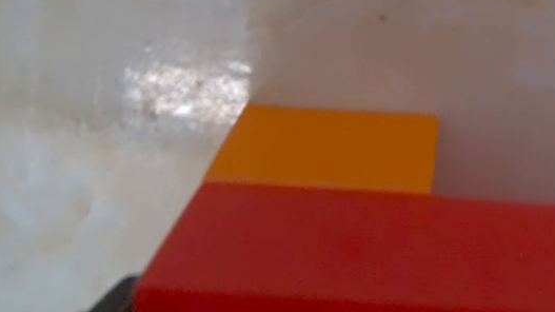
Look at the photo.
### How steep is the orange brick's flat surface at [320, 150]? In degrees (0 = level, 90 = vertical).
87 degrees.

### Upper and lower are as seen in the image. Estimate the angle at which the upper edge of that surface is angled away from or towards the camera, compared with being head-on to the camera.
Away from the camera by 56 degrees.

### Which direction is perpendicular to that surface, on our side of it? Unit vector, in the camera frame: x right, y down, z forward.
[-0.05, -0.83, -0.56]

